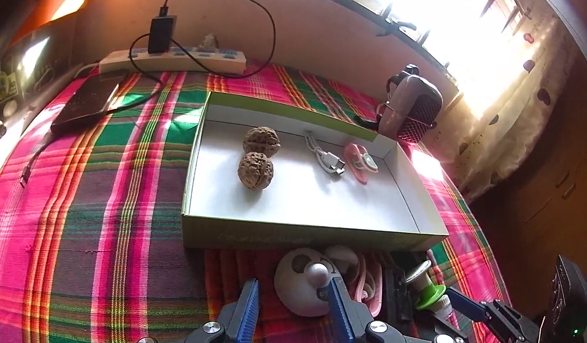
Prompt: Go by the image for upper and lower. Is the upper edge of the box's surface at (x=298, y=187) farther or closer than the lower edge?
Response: Farther

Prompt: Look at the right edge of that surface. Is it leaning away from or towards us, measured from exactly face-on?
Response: Away

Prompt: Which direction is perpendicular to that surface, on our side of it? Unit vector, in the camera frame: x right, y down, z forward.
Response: [0.37, -0.69, -0.63]

